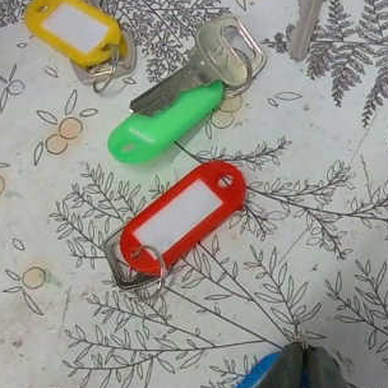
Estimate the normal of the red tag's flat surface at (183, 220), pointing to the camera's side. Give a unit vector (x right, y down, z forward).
(-0.30, -0.47, -0.83)
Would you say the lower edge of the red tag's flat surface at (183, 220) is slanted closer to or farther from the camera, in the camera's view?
closer
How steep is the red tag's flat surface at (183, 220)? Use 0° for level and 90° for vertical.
3°
